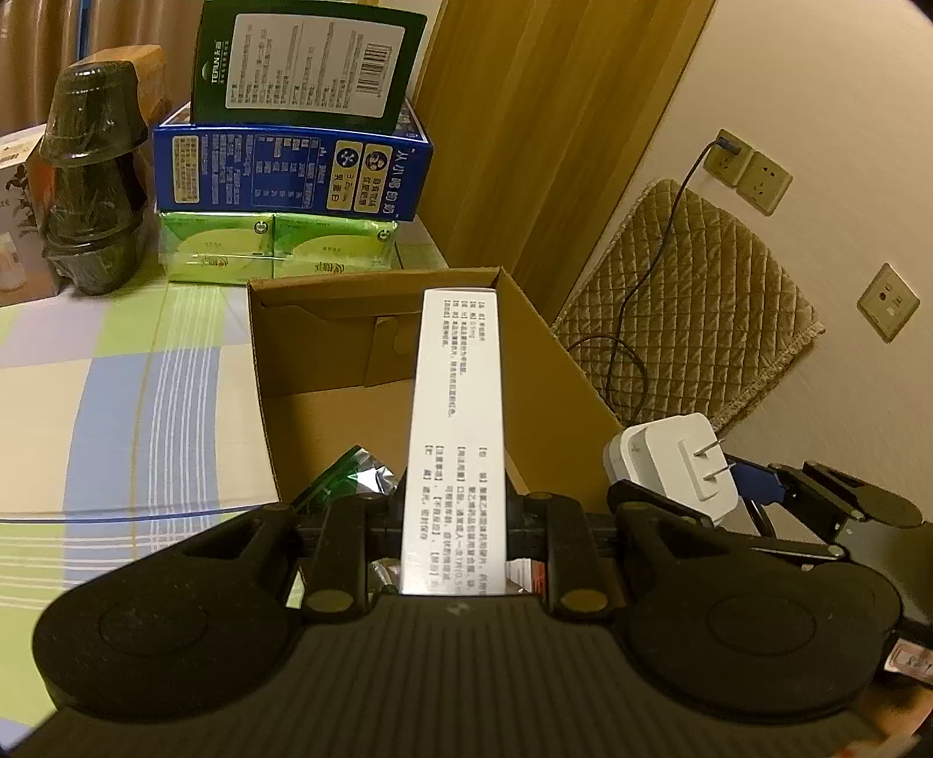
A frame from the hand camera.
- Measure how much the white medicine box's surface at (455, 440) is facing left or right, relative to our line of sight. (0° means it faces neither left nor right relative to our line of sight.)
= 3 degrees right
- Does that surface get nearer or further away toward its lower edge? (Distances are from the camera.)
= Nearer
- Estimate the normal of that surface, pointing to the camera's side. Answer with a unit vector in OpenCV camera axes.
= (0.07, -0.54, -0.84)
